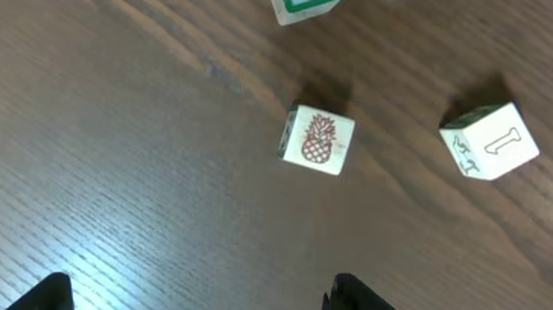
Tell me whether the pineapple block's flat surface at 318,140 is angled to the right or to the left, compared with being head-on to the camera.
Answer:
to the right
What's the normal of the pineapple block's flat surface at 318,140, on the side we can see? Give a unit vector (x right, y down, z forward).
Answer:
(0.10, 0.06, -0.99)
